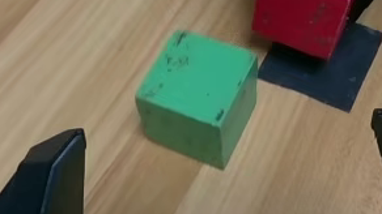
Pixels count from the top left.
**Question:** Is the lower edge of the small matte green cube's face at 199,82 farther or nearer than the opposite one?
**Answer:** nearer

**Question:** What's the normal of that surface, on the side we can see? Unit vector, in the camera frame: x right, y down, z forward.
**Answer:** x=-0.07, y=-0.51, z=-0.86

